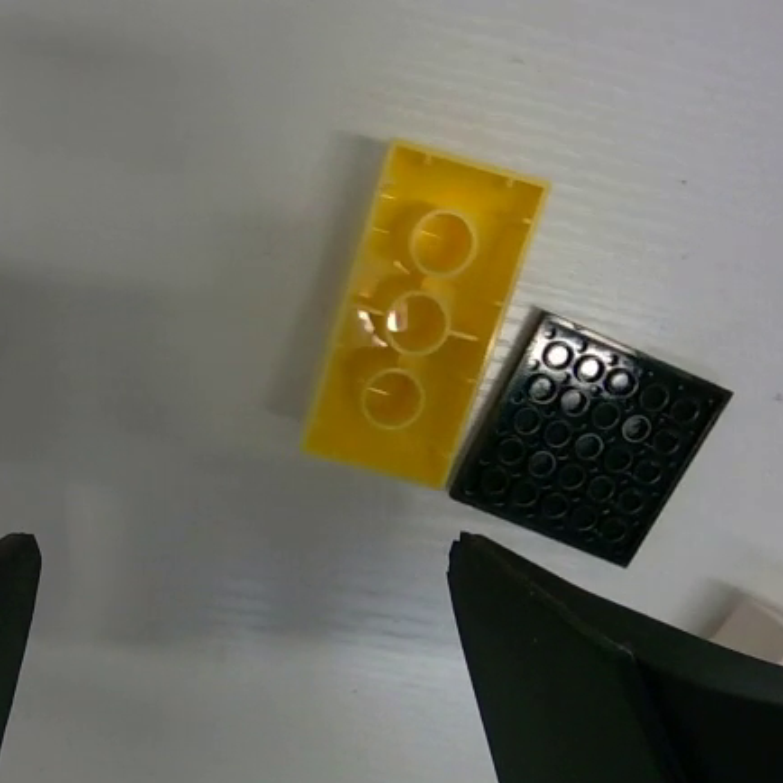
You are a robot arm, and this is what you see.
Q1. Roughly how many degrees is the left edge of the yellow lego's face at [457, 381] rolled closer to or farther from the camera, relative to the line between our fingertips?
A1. farther by 8 degrees

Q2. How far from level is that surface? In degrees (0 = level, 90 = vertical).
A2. 7 degrees

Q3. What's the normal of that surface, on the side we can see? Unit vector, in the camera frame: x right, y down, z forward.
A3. (0.05, 0.17, -0.98)

